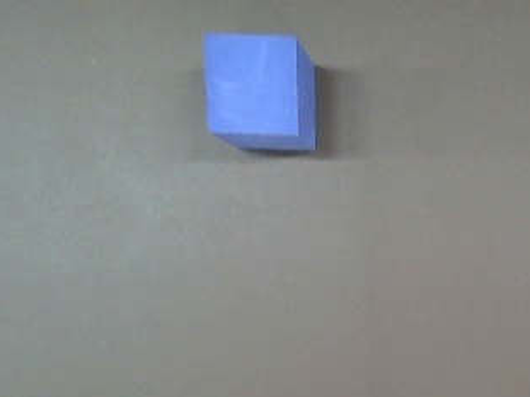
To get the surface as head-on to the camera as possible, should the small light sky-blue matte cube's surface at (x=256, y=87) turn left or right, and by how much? turn it right by 12°
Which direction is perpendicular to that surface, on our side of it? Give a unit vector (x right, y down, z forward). x=-0.21, y=-0.05, z=-0.98
